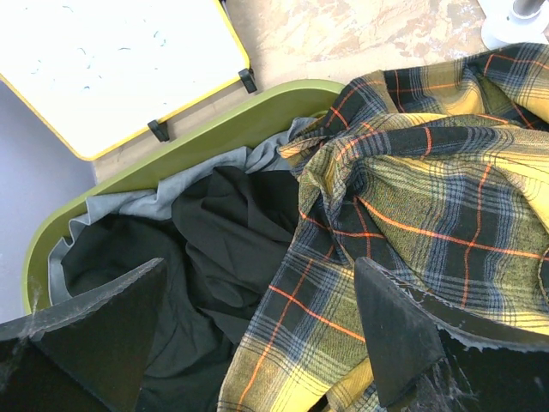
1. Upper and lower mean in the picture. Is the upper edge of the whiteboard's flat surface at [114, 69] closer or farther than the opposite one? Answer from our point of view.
Closer
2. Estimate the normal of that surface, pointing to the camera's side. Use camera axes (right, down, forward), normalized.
x=0.00, y=0.58, z=-0.81
